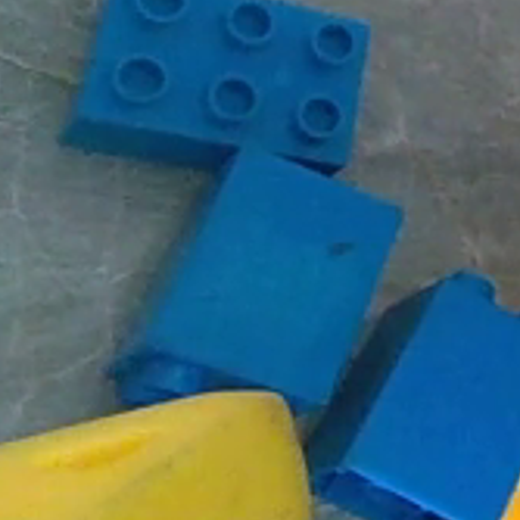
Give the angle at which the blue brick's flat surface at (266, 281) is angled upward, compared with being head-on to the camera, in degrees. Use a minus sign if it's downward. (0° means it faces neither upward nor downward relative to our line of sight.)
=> 11
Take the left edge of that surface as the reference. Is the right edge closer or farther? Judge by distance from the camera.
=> farther
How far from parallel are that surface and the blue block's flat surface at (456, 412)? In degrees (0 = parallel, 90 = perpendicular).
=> 1°
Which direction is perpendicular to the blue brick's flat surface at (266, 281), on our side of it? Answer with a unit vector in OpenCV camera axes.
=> (0.25, -0.20, -0.95)
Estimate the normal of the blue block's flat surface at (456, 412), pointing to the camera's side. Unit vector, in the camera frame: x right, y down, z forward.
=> (0.26, -0.21, -0.94)
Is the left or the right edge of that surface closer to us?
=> left
